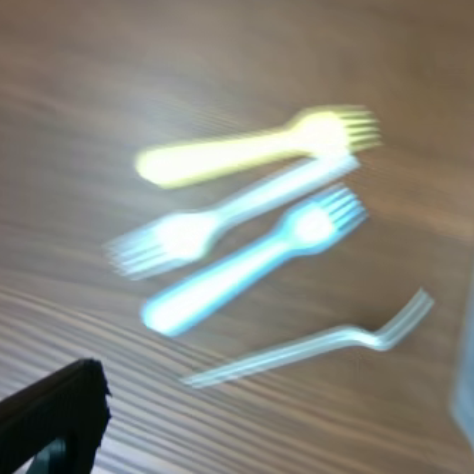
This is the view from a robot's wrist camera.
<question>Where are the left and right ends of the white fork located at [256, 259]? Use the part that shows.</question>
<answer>[148, 328] and [355, 196]</answer>
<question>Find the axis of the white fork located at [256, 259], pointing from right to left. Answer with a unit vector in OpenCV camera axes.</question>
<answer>x=-0.83, y=0.53, z=0.15</answer>
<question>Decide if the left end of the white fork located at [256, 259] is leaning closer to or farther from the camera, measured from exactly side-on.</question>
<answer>Farther.</answer>
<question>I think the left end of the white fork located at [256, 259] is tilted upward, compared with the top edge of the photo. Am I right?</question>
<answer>No.</answer>
